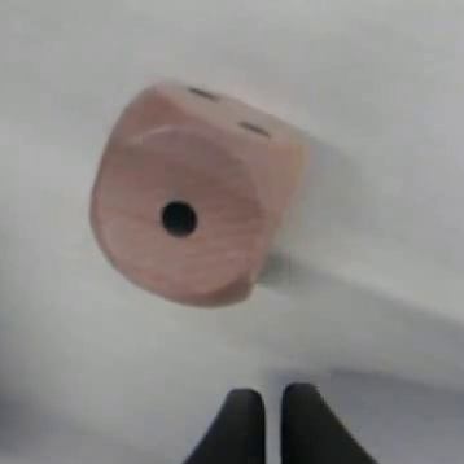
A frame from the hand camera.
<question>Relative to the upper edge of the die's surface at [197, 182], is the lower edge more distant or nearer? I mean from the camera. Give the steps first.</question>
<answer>Normal (right, down, forward): x=-0.20, y=0.27, z=-0.94
Result: more distant</answer>
